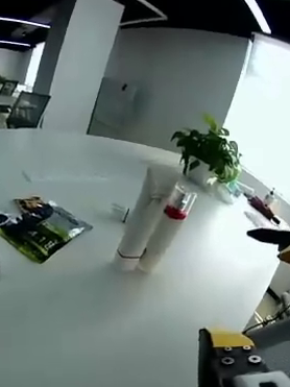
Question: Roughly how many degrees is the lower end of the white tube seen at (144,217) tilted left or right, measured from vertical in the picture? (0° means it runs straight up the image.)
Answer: Left by 23 deg

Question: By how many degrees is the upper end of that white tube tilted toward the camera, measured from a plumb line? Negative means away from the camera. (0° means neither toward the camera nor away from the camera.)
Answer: -1

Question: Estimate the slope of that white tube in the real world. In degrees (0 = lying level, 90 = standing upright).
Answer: 88 deg

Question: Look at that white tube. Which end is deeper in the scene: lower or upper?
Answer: Lower

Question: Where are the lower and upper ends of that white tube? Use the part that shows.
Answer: (121,269) and (165,165)

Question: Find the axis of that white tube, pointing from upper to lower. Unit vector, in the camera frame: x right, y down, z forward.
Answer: [-0.35, 0.88, 0.33]

